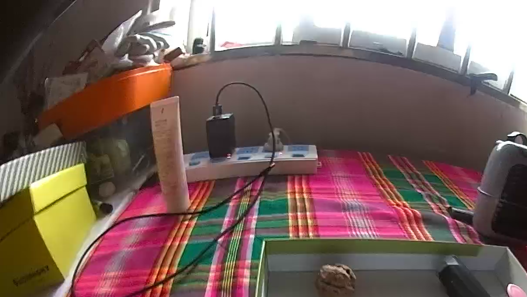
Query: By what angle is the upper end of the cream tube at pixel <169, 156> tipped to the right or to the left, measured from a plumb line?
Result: to the right by 2°
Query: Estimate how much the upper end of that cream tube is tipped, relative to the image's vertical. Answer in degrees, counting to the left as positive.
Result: 7
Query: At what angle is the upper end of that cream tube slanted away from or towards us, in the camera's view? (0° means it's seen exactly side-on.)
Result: towards us by 11°
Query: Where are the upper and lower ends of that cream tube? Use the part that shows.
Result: <165, 98> and <179, 213>
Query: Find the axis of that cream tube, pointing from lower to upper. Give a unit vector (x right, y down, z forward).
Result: [-0.04, -0.98, -0.21]
